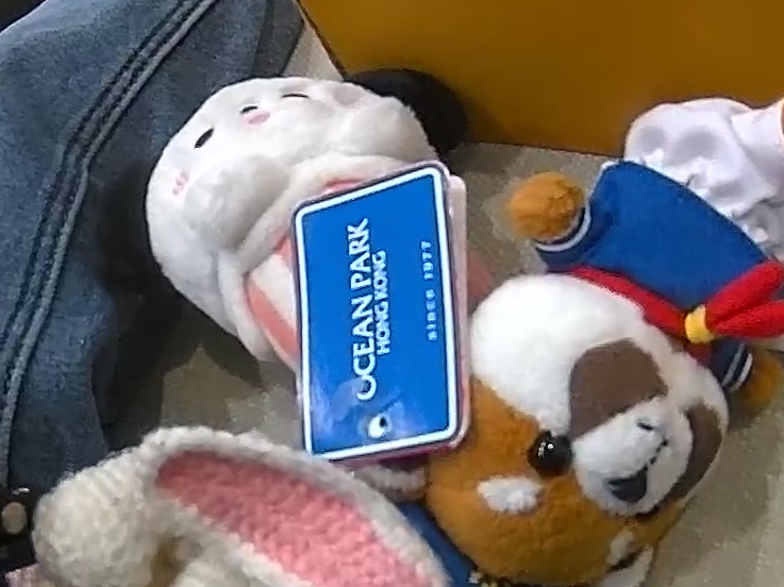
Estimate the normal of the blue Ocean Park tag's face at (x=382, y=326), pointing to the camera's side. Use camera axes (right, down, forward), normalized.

[-0.47, -0.31, -0.83]

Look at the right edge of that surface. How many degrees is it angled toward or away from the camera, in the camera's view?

30° toward

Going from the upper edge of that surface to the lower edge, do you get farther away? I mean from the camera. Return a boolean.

false

